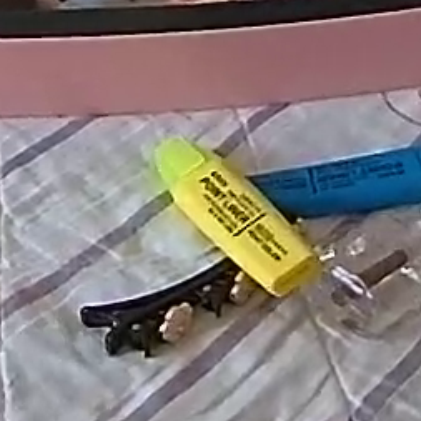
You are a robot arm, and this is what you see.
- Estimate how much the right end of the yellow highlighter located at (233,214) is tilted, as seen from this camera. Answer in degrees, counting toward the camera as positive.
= 44
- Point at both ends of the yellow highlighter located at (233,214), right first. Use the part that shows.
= (308,282) and (160,144)
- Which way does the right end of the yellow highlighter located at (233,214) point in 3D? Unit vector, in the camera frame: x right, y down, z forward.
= x=0.49, y=0.51, z=-0.71
